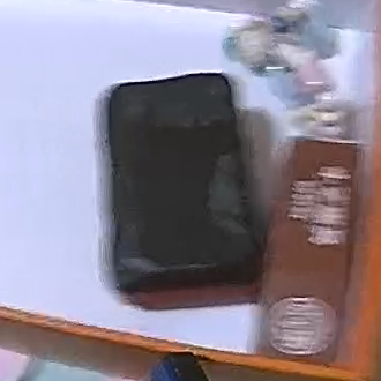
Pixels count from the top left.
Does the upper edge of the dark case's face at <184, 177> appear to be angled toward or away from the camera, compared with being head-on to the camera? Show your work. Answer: Normal (right, down, forward): x=0.04, y=-0.41, z=-0.91
Result: away
